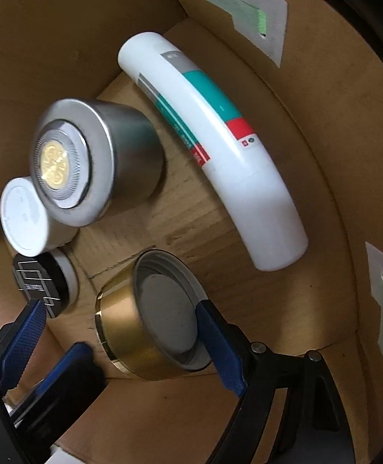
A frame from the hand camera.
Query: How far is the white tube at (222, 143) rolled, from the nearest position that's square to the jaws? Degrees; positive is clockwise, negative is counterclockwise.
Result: -32
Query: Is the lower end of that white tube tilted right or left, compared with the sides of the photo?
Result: Right
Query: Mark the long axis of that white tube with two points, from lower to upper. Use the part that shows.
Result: (285, 267) and (128, 40)
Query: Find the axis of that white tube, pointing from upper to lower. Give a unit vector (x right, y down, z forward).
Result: [0.50, 0.86, 0.13]
